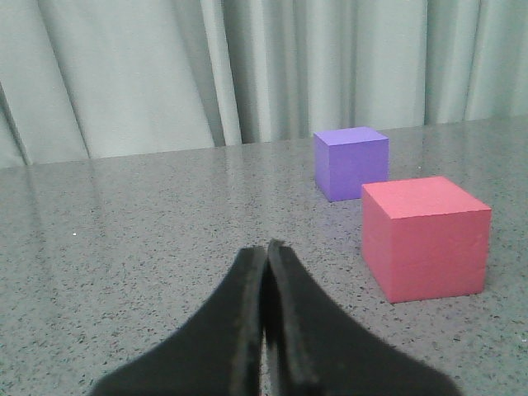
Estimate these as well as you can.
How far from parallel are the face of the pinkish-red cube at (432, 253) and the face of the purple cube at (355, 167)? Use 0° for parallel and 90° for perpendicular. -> 5°
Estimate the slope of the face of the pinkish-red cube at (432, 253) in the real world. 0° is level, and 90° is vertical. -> 90°
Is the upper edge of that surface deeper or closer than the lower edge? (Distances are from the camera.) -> closer
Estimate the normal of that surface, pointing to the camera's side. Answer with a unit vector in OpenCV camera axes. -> [0.03, 0.38, -0.92]
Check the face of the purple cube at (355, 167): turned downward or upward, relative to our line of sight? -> down
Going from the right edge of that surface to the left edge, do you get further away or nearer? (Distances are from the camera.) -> nearer
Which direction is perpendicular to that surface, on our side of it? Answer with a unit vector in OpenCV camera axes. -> [0.11, 0.38, -0.92]
